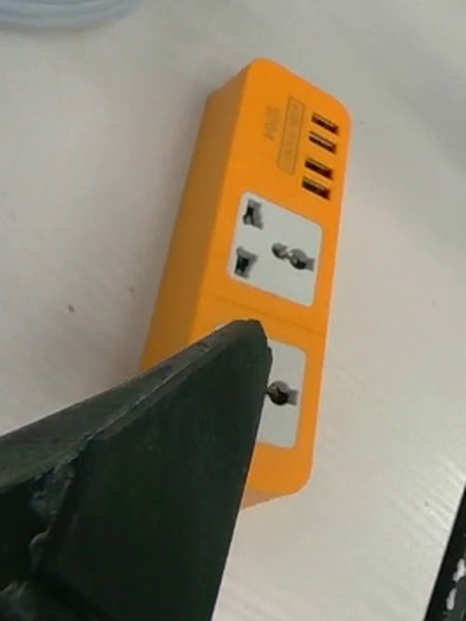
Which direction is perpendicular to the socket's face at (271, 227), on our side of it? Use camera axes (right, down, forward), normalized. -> [0.50, -0.29, -0.82]
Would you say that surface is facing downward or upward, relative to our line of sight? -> up
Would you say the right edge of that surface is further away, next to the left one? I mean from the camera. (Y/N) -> Y
